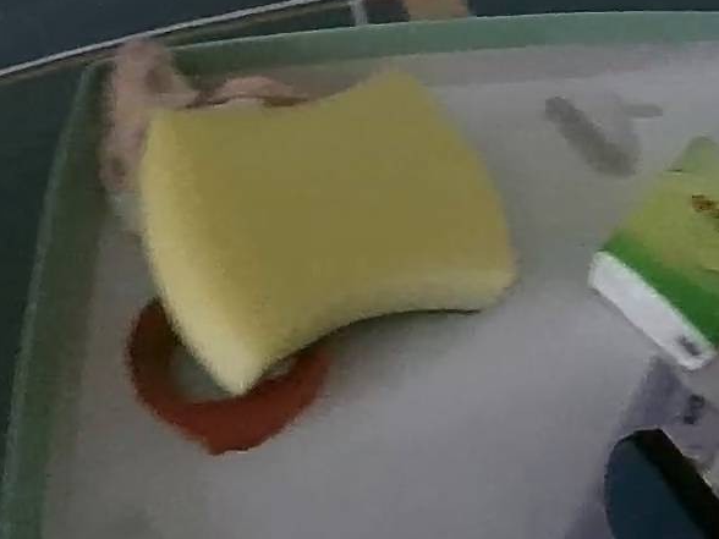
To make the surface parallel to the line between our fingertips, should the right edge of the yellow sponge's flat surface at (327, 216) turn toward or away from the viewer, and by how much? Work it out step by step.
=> Normal (right, down, forward): x=0.30, y=-0.39, z=-0.87
Line between the fingertips: x=0.99, y=0.00, z=0.10
Result: turn it toward the viewer by 12 degrees
